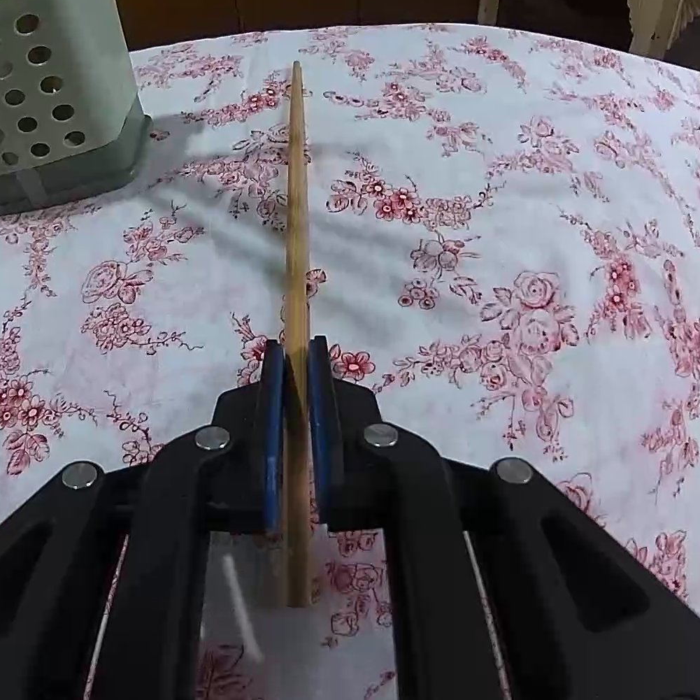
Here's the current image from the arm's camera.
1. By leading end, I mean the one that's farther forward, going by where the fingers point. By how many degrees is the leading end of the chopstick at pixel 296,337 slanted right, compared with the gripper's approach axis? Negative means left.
0
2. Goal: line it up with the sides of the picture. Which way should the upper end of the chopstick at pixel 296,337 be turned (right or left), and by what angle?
0 degrees
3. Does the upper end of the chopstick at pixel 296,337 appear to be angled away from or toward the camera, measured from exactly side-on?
away from the camera
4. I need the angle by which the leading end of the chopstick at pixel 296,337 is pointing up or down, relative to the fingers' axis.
up by 36 degrees
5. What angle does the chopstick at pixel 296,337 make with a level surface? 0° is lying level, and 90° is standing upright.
1 degree
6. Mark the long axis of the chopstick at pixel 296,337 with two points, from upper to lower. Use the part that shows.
296,61 and 297,607
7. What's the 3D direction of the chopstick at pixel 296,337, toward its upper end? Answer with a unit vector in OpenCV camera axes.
(-0.07, -0.90, 0.43)
